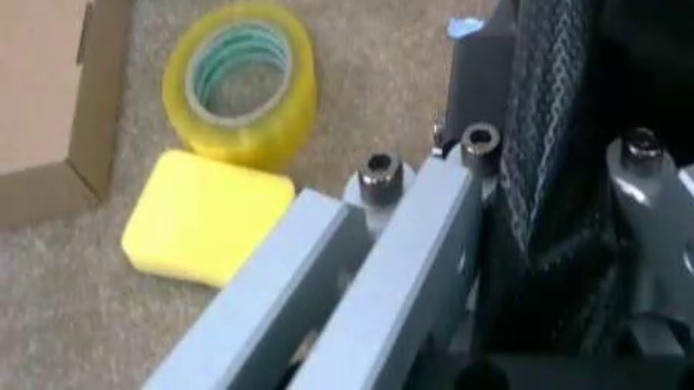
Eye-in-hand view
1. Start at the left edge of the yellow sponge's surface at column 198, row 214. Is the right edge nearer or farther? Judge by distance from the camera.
Nearer.
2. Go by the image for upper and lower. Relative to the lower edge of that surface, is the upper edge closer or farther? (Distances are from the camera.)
Farther.
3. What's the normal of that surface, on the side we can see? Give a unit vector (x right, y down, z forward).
[-0.14, -0.45, -0.88]
